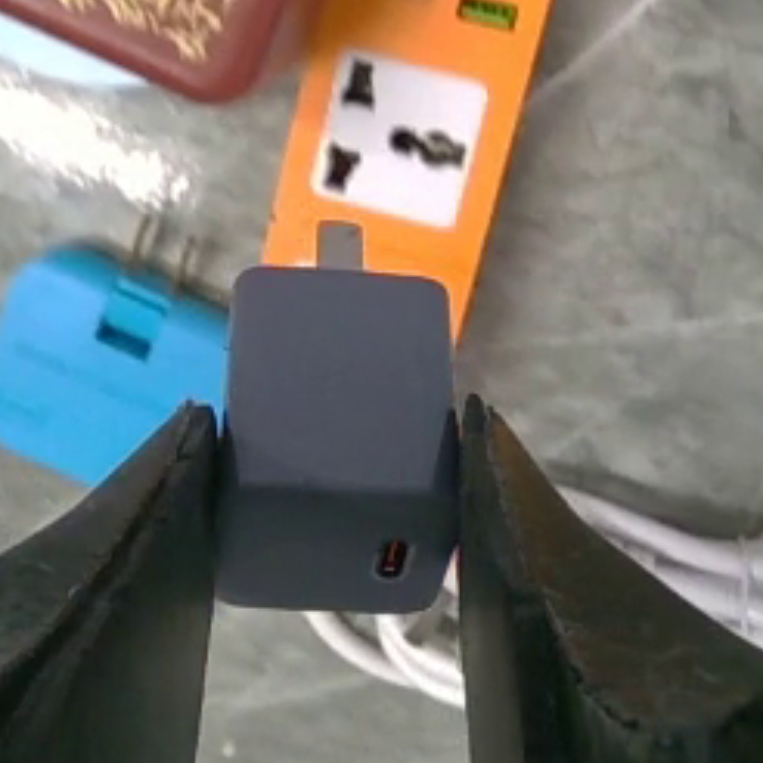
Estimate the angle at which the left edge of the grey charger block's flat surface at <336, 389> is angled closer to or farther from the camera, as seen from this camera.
7 degrees closer to the camera
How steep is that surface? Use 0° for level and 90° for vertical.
55 degrees
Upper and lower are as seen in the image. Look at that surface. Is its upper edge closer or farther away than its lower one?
Farther away
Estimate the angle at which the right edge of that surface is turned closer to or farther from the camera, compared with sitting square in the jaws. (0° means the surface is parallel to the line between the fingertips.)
8 degrees farther from the camera
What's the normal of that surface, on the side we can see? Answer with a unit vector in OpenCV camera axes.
(0.14, -0.53, -0.84)
